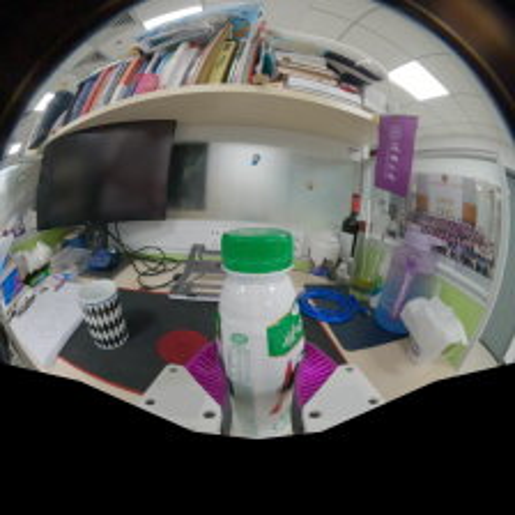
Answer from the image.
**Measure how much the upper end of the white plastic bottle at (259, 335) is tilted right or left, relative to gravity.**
Left by 9°

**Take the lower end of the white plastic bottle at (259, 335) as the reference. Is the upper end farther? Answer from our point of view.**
No

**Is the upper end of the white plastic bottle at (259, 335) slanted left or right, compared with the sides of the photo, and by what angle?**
Left by 3°

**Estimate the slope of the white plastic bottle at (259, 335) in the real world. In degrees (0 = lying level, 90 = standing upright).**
77°

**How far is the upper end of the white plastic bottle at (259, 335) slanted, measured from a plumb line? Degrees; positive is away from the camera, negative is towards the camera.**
10

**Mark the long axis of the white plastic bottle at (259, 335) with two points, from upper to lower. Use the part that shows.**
(254, 228) and (265, 437)

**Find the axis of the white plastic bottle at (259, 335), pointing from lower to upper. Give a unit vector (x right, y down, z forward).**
x=-0.05, y=-0.99, z=-0.13

